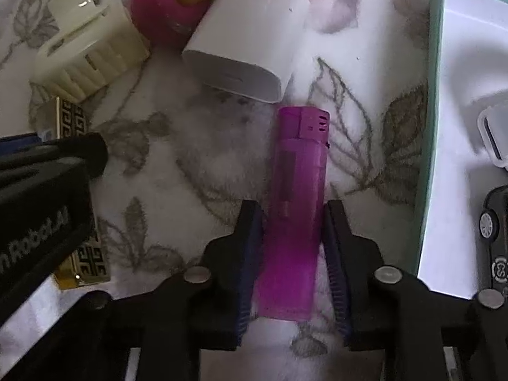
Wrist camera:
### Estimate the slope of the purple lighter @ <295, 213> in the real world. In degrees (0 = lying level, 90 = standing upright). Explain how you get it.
Ends: upper <309, 106>; lower <279, 318>
Axis, lower to upper (right, down, forward): [0.17, -0.98, 0.11]
Up: [-0.12, -0.18, -0.98]
Result: 3 deg

